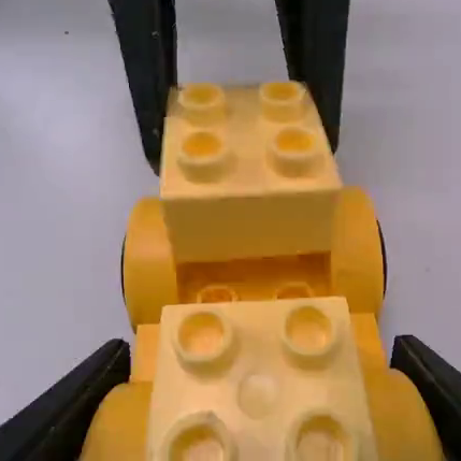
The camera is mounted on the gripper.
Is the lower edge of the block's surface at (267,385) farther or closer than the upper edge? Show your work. Normal (right, down, forward): [-0.10, -0.64, -0.76]
Result: Closer
